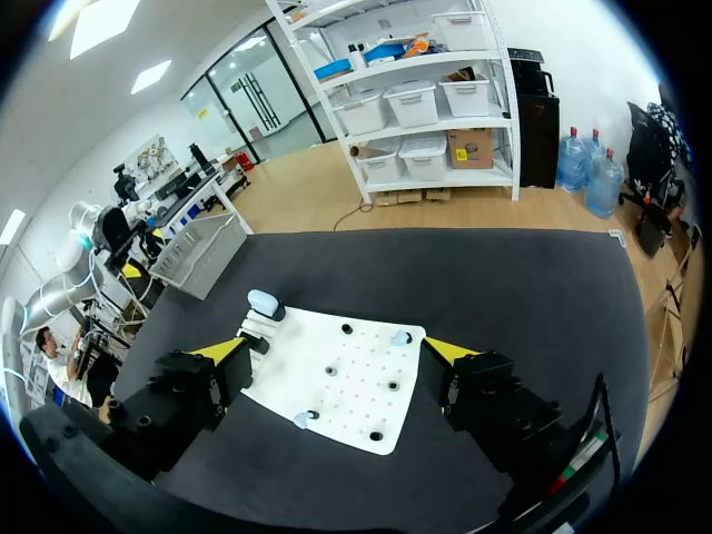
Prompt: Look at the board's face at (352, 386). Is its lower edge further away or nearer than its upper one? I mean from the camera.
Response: Nearer

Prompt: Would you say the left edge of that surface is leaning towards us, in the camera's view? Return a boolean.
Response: False

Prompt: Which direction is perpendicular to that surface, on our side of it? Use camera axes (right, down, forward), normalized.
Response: x=-0.33, y=-0.63, z=-0.71

